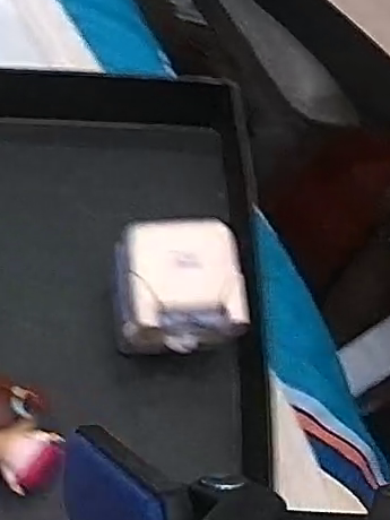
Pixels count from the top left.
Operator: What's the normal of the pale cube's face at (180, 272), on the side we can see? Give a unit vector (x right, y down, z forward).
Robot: x=0.19, y=-0.44, z=-0.88
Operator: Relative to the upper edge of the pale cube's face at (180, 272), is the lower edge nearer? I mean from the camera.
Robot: Yes
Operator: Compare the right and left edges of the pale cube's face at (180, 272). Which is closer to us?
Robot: Left
